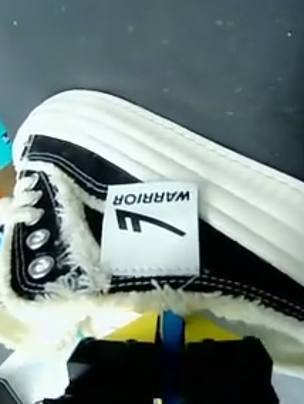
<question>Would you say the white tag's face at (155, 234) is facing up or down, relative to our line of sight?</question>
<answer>Up.</answer>
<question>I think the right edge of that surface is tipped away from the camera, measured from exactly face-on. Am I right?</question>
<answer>No.</answer>
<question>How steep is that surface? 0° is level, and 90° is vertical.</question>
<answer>80°.</answer>
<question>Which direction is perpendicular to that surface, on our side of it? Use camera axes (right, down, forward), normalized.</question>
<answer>(-0.20, -0.44, -0.87)</answer>
